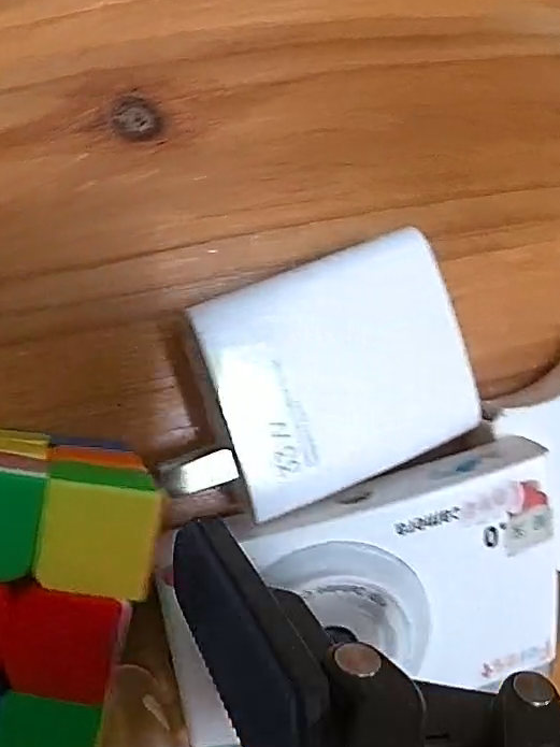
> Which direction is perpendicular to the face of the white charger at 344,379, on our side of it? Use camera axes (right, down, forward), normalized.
x=0.26, y=-0.01, z=-0.97
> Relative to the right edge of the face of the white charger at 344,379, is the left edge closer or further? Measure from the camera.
closer
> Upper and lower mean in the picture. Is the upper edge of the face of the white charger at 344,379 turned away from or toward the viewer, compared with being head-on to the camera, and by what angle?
0 degrees
